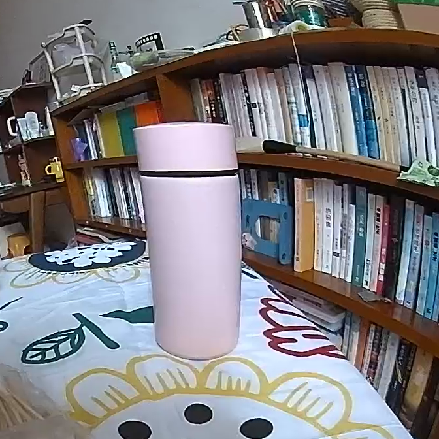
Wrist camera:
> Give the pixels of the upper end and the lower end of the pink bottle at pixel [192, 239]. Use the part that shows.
[182, 122] and [193, 358]
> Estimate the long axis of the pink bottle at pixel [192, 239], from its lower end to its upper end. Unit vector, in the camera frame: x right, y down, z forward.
[0.02, -0.97, -0.24]
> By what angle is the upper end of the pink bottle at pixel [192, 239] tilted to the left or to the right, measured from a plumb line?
2° to the right
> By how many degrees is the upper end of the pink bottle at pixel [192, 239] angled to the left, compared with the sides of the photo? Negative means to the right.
3
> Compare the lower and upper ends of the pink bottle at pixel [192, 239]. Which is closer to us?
The upper end
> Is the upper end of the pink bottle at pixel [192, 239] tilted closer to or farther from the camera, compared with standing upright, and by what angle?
3° closer to the camera
